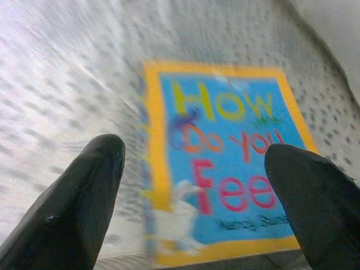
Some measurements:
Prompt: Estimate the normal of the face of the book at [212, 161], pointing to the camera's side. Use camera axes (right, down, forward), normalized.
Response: x=0.16, y=-0.46, z=-0.87

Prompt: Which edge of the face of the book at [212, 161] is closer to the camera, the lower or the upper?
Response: the lower edge

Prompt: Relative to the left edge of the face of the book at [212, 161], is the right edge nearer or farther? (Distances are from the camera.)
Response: farther

